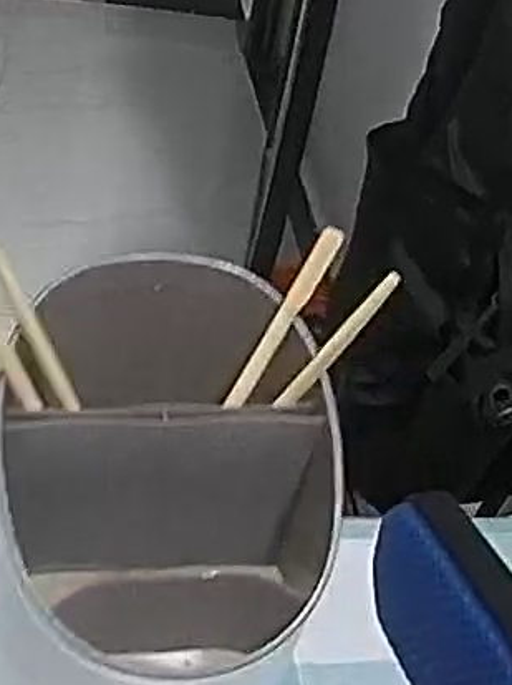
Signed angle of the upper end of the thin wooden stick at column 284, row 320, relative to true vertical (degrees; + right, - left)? 17
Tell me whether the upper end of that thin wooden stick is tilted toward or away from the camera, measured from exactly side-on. toward the camera
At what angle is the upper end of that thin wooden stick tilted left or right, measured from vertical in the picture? right by 31 degrees
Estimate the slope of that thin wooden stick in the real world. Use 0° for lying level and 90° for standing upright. 67 degrees
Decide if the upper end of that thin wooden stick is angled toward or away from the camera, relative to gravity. away from the camera
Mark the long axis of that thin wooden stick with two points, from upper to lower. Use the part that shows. column 338, row 230 and column 229, row 408
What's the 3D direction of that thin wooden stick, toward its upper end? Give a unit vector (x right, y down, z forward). (0.51, -0.82, -0.25)
